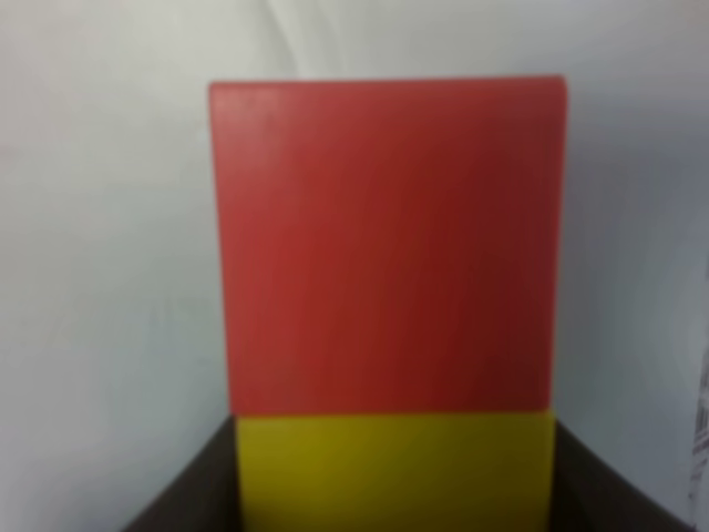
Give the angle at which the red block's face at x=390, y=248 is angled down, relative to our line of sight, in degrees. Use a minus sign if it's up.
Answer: 16
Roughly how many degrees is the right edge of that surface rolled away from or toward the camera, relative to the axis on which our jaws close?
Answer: Toward by 1°.
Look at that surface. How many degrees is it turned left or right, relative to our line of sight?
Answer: Right by 3°.
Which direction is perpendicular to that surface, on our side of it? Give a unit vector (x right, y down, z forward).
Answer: x=0.01, y=0.31, z=-0.95
